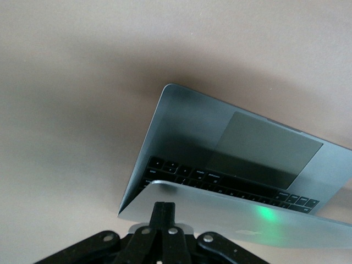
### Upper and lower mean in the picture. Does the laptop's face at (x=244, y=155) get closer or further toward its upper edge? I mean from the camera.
Closer

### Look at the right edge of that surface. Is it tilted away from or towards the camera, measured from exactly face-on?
Away

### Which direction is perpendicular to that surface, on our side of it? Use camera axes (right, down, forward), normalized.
x=0.09, y=0.47, z=-0.88

